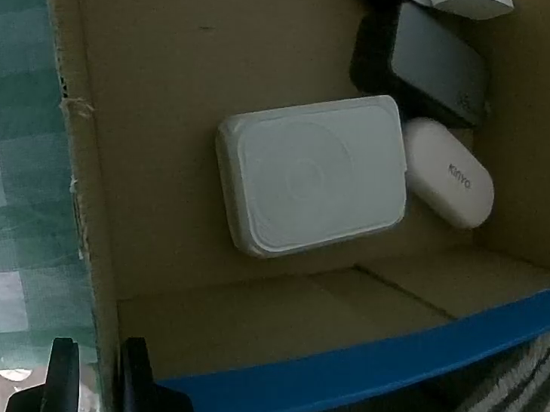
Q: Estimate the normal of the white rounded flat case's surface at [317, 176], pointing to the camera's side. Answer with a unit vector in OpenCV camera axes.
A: x=0.34, y=0.10, z=-0.94
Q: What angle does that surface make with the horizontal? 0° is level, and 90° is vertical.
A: 1°
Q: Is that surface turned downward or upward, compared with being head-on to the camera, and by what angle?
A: down by 3°
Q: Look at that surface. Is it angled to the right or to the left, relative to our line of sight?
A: right
